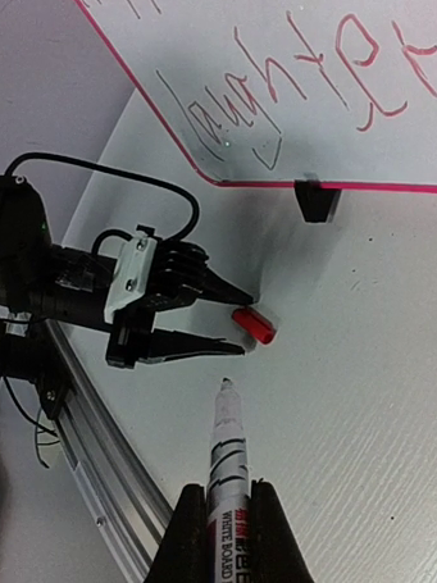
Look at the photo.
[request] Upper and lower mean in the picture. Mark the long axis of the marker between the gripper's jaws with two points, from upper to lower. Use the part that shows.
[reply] [227, 378] and [229, 582]
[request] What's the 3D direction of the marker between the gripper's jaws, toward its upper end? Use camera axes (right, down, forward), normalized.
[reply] x=0.02, y=-0.24, z=0.97
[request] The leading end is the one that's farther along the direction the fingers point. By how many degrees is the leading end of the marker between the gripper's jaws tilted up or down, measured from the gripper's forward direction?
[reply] down by 14°
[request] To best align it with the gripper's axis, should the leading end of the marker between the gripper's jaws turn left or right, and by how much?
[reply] 0°
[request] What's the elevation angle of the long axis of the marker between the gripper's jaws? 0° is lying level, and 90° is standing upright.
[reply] 36°
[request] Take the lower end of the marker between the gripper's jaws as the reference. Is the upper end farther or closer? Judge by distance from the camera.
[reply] farther
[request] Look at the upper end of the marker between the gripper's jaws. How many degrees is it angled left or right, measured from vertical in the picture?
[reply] 0°
